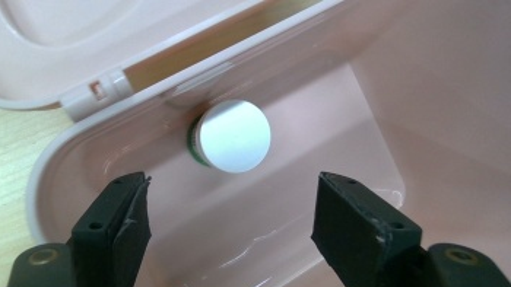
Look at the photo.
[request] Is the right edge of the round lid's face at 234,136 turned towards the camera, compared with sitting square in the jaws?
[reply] no
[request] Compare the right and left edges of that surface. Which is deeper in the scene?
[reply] right
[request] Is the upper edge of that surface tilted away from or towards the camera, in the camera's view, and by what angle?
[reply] away by 4°
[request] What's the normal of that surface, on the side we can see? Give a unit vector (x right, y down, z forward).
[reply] (0.35, -0.04, -0.94)
